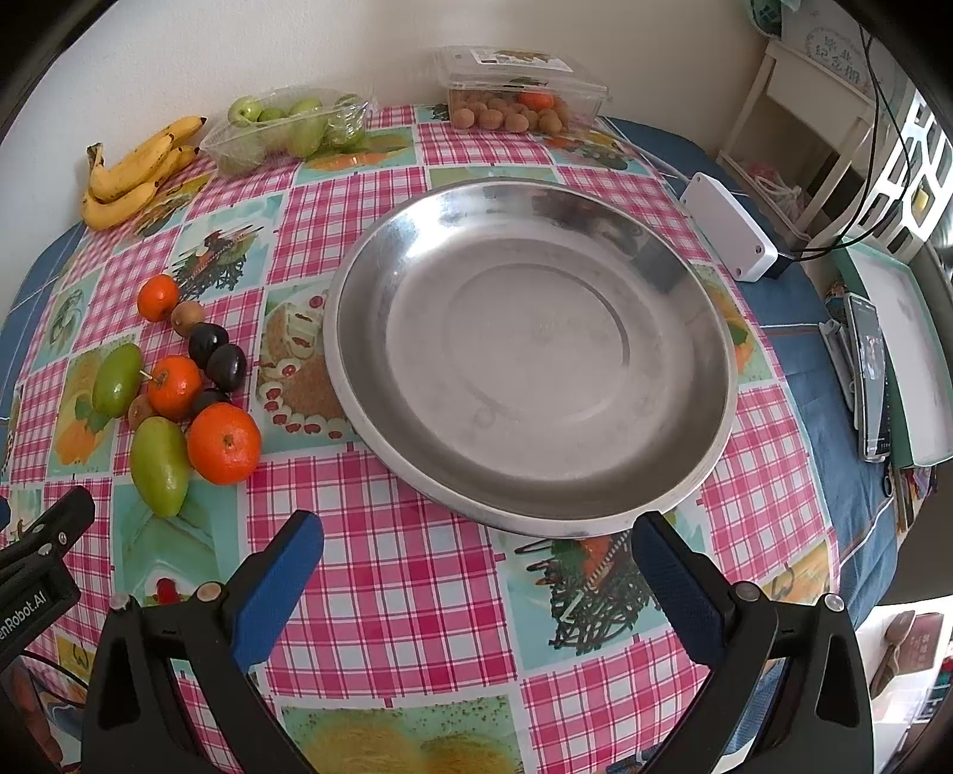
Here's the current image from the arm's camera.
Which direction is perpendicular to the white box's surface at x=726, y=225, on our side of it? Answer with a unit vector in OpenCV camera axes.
(-0.95, 0.11, -0.29)
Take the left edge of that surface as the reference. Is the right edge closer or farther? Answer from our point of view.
closer
